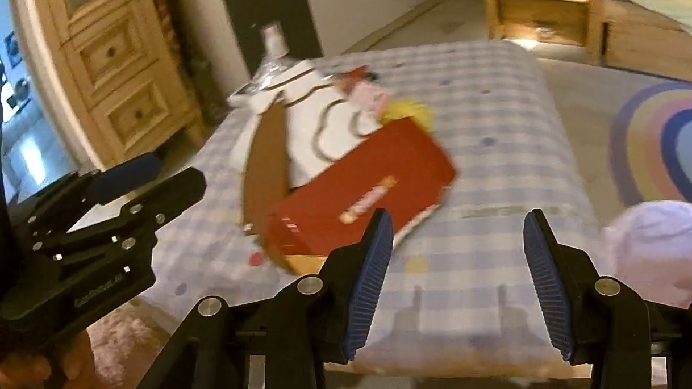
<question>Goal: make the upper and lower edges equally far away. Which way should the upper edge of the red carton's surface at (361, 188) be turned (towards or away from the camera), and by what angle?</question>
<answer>Turn it towards the camera by 22°</answer>
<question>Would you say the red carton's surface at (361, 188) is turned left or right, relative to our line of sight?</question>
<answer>Right</answer>
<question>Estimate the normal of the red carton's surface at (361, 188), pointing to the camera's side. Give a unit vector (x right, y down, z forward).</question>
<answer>[0.09, -0.36, -0.93]</answer>
